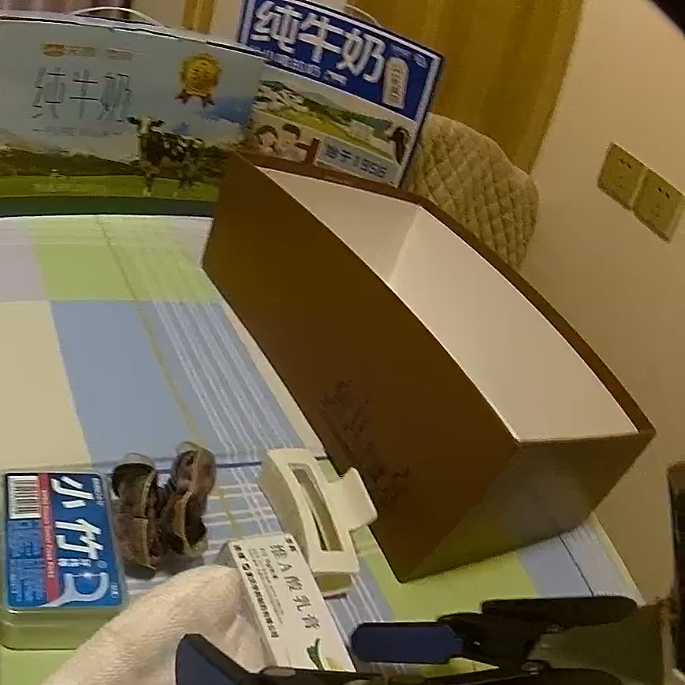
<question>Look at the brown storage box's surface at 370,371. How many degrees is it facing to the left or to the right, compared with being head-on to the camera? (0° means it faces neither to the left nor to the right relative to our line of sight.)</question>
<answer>Left by 47 deg</answer>
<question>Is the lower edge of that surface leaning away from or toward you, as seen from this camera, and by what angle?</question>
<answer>0 deg</answer>
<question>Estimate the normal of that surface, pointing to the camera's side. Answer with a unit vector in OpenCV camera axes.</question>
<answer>(-0.77, -0.01, -0.64)</answer>
